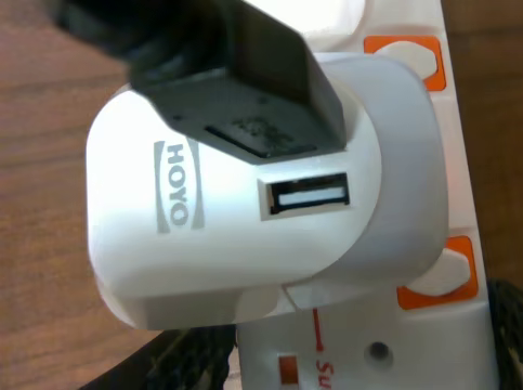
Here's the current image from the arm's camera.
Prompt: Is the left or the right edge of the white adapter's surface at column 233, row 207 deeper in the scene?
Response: left

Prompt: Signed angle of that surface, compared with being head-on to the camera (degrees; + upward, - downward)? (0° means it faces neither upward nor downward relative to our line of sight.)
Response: 1

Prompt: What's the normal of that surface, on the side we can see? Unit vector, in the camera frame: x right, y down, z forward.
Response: [-0.36, -0.05, -0.93]

